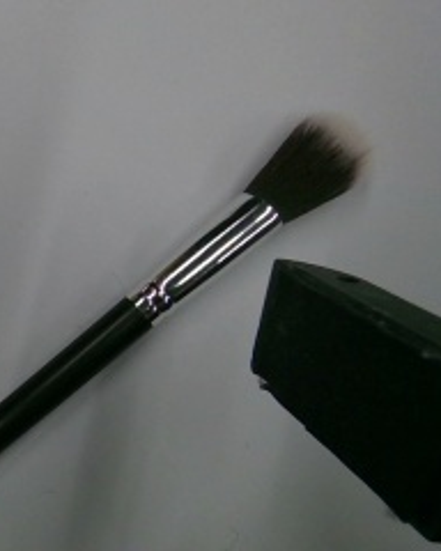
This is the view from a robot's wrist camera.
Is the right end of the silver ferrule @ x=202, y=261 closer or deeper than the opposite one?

deeper

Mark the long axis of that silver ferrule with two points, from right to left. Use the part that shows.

x=268, y=204 and x=141, y=313

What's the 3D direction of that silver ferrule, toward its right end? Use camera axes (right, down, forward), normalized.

(0.70, -0.66, 0.29)

